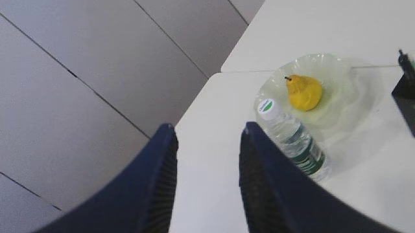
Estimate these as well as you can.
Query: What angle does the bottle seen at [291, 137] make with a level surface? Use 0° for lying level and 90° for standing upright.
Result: 82 degrees.
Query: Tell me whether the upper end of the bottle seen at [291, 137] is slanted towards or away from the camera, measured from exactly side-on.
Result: Towards.
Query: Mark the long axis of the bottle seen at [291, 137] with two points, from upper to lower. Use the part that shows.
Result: [260, 103] and [326, 175]
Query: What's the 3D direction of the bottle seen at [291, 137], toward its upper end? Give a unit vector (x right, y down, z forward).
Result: x=-0.66, y=-0.64, z=-0.39
